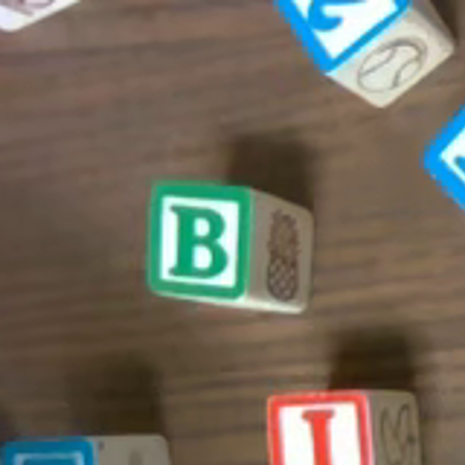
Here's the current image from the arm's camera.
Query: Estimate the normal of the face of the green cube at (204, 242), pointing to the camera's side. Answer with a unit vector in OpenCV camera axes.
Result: [-0.56, -0.14, -0.81]
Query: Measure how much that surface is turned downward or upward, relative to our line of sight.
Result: up by 9 deg
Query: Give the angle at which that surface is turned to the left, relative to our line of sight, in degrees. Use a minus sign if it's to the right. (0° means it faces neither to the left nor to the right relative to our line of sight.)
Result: 36
